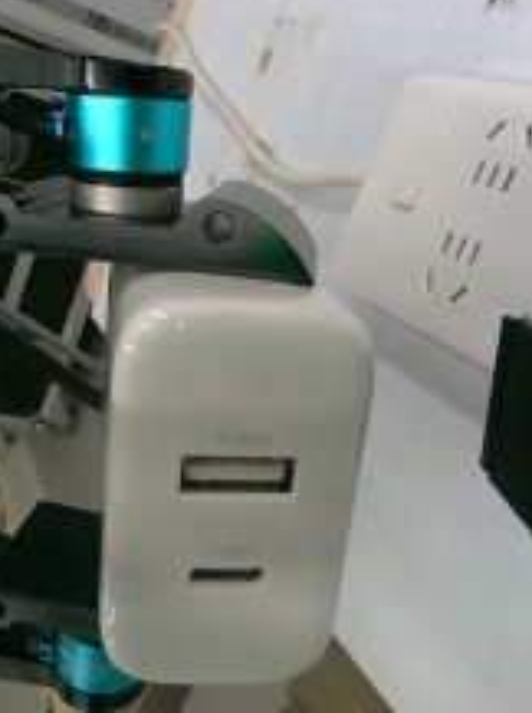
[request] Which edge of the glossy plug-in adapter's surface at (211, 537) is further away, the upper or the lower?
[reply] the lower edge
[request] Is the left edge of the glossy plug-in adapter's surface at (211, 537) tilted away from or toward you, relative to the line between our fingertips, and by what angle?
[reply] away from me by 1°
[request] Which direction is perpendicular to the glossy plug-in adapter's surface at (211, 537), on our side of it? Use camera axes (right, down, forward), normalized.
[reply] [0.13, 0.35, -0.93]
